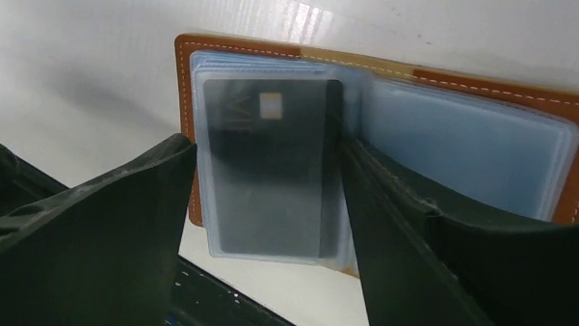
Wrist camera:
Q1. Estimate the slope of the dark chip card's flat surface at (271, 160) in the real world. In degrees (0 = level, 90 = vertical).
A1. 12°

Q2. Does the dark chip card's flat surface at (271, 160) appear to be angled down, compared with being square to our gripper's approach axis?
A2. no

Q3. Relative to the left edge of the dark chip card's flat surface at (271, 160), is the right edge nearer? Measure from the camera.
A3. yes

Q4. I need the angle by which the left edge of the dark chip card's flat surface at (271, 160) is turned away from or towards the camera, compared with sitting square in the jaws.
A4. away from the camera by 13°

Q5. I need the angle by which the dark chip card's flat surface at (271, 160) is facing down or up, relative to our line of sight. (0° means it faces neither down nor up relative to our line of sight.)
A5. down by 29°

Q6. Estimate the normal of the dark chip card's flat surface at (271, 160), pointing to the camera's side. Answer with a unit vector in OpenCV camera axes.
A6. [-0.20, 0.48, -0.86]

